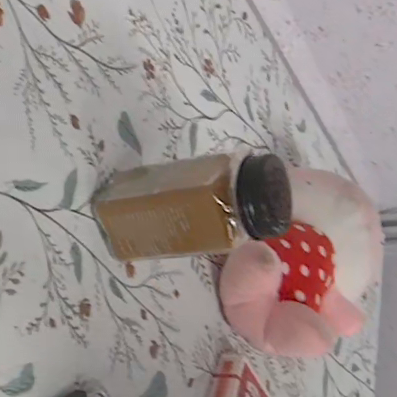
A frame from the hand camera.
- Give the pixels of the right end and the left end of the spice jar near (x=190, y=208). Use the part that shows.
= (x=290, y=187) and (x=96, y=227)
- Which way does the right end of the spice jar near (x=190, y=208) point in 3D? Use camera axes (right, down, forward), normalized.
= x=0.89, y=-0.18, z=-0.43
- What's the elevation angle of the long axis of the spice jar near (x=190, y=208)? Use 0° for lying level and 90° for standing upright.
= 85 deg
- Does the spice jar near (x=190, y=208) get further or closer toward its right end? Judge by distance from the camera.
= Closer
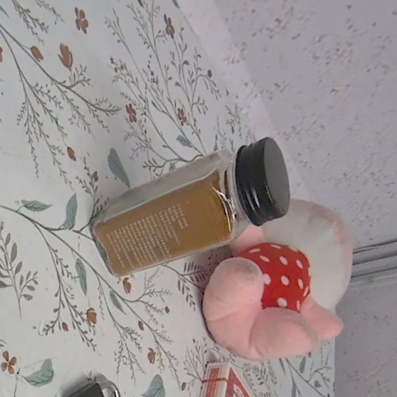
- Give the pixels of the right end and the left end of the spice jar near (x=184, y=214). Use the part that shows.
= (x=286, y=171) and (x=98, y=250)
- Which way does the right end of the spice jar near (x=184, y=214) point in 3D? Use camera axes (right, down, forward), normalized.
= x=0.90, y=-0.32, z=-0.31
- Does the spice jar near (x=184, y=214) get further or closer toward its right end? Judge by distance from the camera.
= Closer
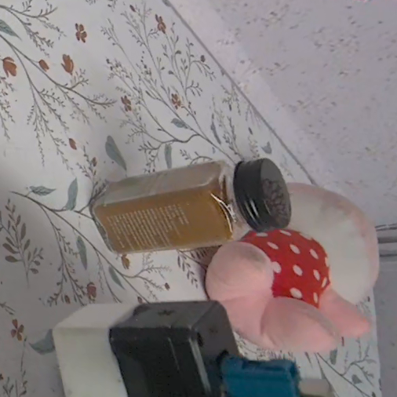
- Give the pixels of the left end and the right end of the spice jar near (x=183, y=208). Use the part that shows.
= (x=95, y=222) and (x=288, y=191)
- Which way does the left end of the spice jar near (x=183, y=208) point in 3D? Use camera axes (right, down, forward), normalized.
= x=-0.92, y=0.20, z=0.33
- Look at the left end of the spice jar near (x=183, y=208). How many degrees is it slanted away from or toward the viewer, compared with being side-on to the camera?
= Away by 21 deg
